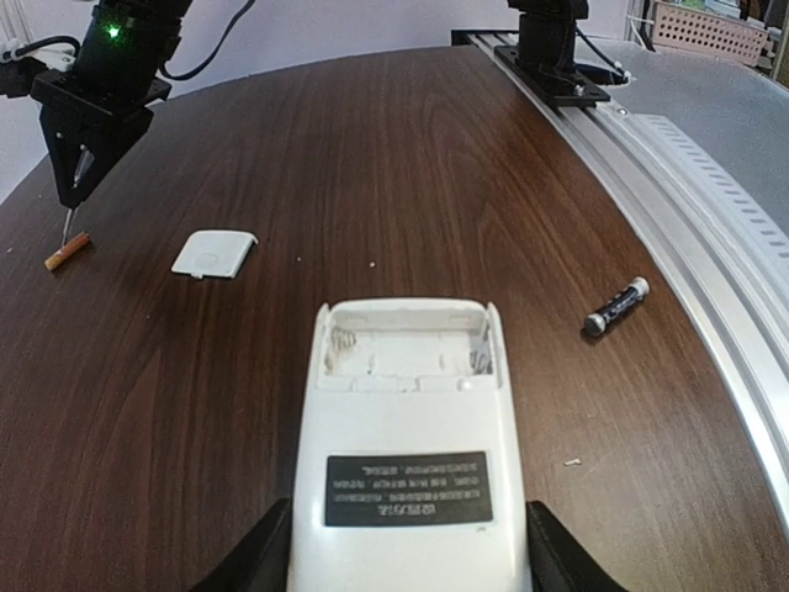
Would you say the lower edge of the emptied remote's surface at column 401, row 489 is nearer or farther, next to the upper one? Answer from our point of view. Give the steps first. Normal (right, down, forward): x=-0.02, y=-0.66, z=-0.75
Result: nearer
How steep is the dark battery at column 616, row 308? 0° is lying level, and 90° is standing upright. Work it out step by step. Ends: right column 648, row 282; left column 583, row 333
Axis, left to right (right, down, forward): x=0.85, y=-0.46, z=0.24
Up: x=-0.11, y=-0.67, z=-0.74
Result: 2°
